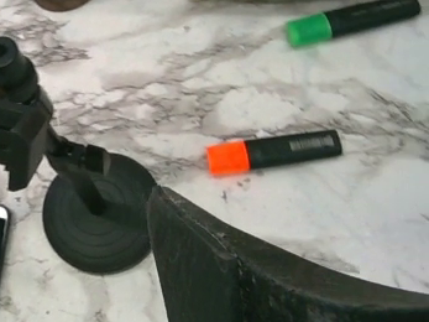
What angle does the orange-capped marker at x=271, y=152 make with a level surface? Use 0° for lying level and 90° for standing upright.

2°

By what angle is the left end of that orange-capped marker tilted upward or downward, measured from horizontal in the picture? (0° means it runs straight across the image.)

8° down

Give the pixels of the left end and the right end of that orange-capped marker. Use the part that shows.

x=207, y=161 and x=340, y=141

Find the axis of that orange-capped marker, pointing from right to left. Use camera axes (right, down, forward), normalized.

[-0.99, 0.16, -0.07]

